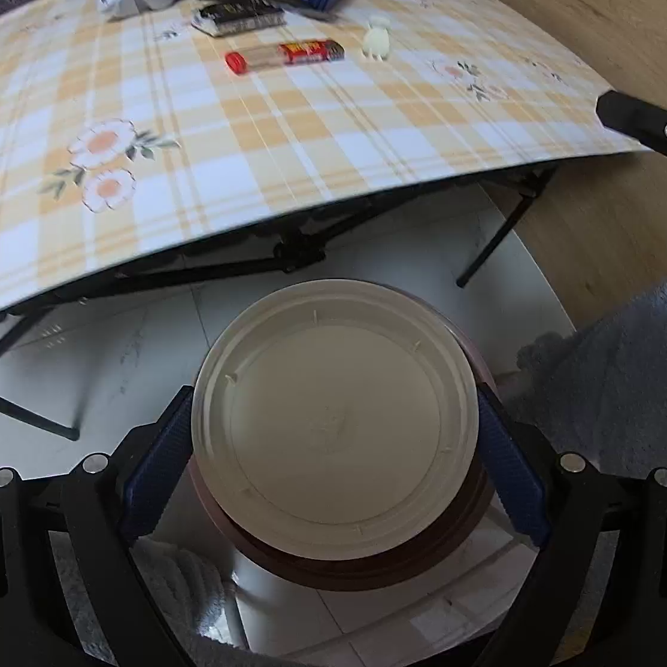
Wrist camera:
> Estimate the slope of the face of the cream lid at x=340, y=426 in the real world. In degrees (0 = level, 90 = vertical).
10°
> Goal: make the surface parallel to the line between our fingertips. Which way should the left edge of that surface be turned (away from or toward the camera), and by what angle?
0°
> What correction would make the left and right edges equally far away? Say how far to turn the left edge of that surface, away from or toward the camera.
turn it away from the camera by 2°
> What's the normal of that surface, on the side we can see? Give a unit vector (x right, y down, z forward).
x=0.02, y=-0.33, z=-0.94
